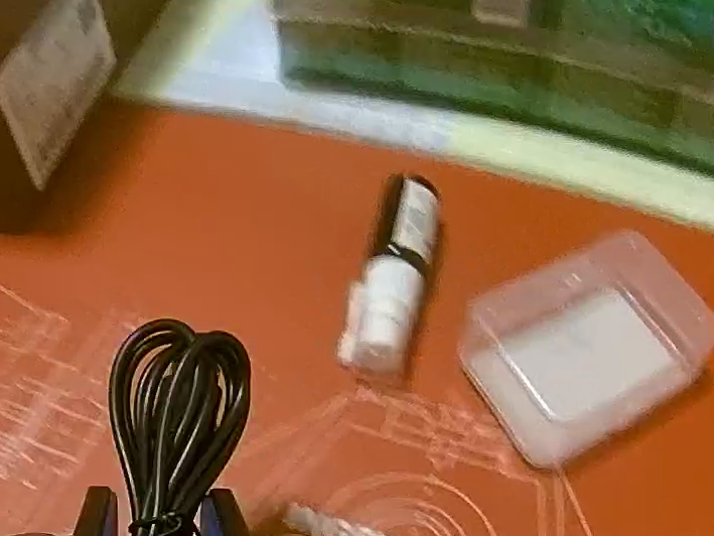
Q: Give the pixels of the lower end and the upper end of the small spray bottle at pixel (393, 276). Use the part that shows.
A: (361, 374) and (422, 178)
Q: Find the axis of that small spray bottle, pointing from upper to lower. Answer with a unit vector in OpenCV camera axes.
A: x=-0.28, y=0.79, z=-0.55
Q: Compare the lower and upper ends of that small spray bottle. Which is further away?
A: the upper end
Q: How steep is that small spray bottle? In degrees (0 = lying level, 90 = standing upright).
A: 7 degrees
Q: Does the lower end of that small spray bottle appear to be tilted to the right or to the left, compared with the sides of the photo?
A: to the left
